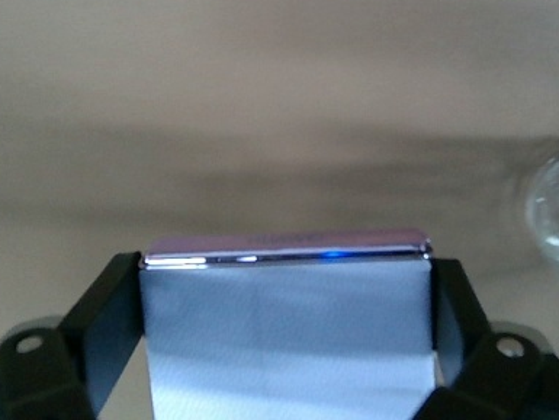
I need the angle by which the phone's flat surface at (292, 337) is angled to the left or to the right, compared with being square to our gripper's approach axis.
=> left by 4°
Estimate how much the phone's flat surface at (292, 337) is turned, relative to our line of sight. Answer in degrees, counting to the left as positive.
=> 8
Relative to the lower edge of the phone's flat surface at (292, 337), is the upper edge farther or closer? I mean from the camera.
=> closer
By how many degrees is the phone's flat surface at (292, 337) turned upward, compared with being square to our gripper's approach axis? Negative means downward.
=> -1
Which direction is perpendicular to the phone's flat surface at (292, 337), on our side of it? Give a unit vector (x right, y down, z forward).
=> x=-0.14, y=0.36, z=-0.92
